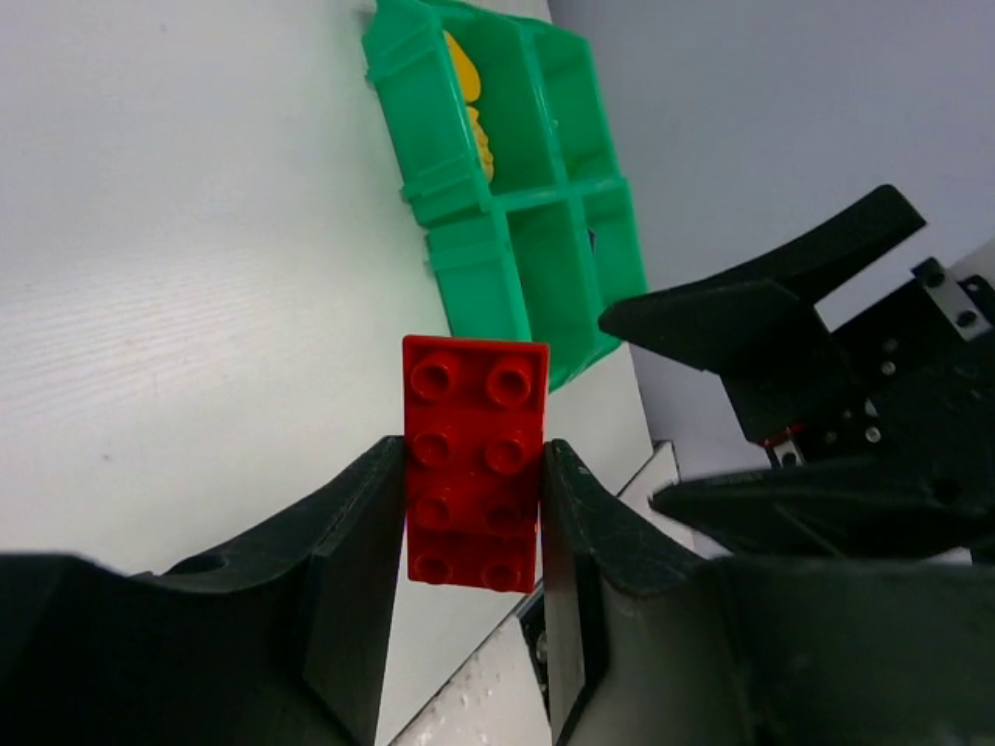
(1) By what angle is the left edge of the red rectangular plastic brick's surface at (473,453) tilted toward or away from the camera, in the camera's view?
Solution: away from the camera by 8°
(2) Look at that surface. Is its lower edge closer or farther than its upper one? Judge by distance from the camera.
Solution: farther
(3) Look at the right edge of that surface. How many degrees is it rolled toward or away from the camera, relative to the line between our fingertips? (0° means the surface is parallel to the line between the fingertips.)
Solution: toward the camera by 6°
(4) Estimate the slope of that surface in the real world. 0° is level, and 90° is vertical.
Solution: 59°
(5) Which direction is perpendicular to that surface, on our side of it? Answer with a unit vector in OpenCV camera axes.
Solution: (-0.09, 0.17, -0.98)
